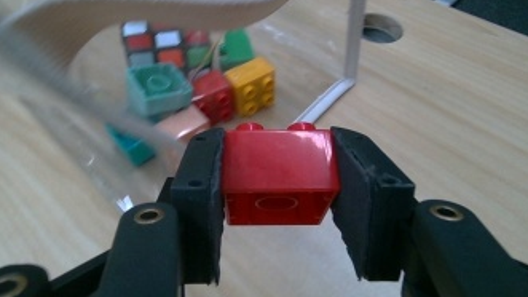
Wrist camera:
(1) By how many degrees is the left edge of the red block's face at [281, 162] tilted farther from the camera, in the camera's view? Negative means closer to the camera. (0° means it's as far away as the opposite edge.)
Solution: -2
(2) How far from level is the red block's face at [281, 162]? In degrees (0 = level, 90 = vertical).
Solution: 5 degrees
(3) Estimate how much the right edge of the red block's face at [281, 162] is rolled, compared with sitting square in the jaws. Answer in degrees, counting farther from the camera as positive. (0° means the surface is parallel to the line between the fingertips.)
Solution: -3
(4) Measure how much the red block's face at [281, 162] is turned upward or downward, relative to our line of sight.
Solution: 30 degrees up
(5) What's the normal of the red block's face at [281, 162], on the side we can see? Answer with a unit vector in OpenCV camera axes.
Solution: (-0.01, -0.53, -0.85)
